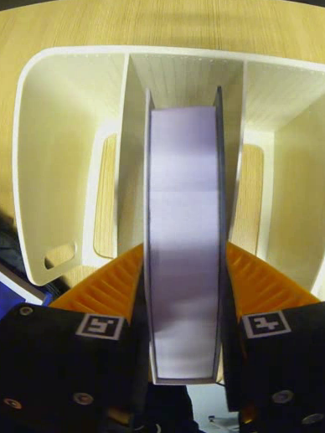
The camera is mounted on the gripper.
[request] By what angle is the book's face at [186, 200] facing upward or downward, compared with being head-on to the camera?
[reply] 0 degrees
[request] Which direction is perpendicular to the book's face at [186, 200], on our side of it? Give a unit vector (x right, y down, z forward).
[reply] (-0.09, 0.07, -0.99)
